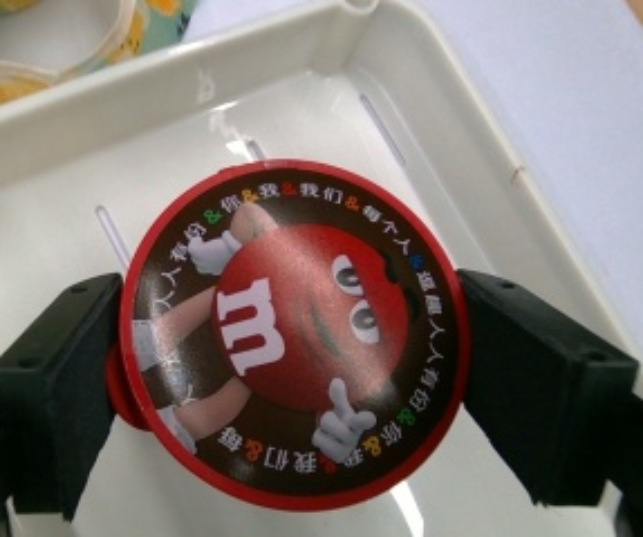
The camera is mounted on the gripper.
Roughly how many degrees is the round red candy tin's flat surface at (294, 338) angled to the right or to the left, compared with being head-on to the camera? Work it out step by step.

Normal (right, down, forward): (0.22, -0.21, -0.95)
Result: 10 degrees right

